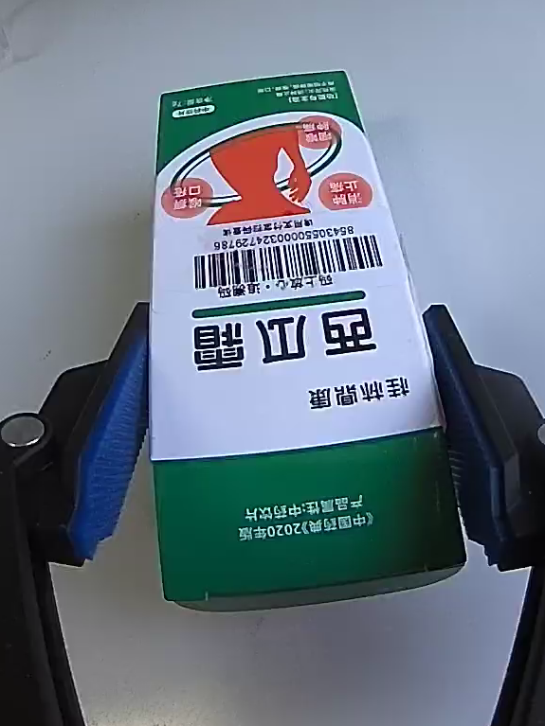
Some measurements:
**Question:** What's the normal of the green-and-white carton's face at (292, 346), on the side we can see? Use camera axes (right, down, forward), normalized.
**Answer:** [-0.10, -0.38, -0.92]

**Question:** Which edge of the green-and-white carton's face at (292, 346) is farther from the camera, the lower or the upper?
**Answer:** Upper.

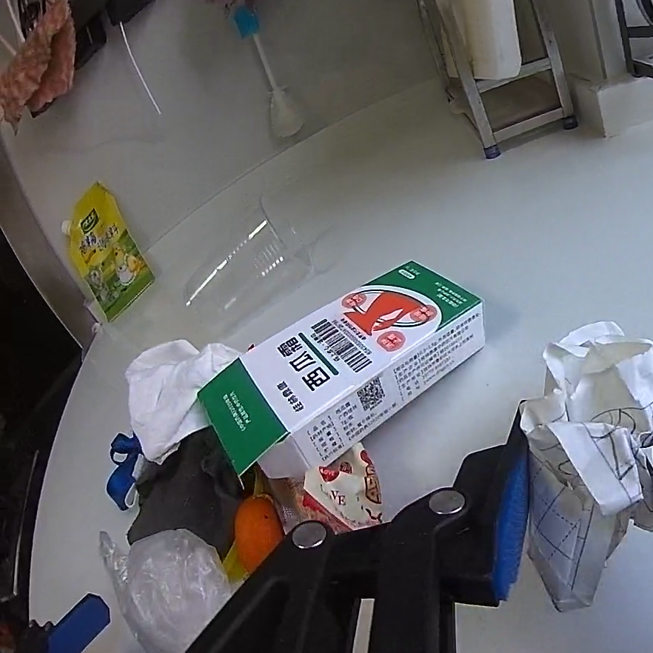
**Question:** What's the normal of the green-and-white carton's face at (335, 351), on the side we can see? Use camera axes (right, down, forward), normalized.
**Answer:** [-0.25, -0.75, -0.61]

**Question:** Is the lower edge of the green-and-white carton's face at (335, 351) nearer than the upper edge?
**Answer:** Yes.

